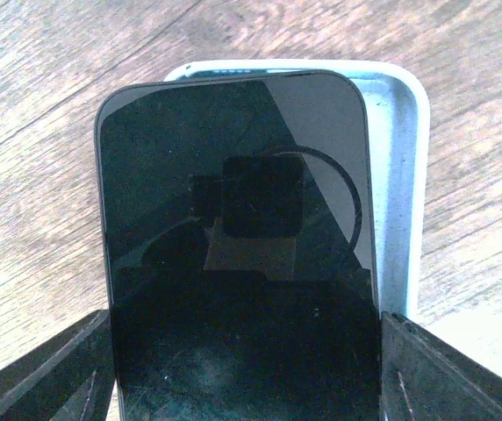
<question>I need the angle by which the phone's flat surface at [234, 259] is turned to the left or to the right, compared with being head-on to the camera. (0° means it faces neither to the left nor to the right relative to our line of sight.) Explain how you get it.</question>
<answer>Normal (right, down, forward): x=-0.03, y=0.03, z=-1.00
Result: 4 degrees left</answer>
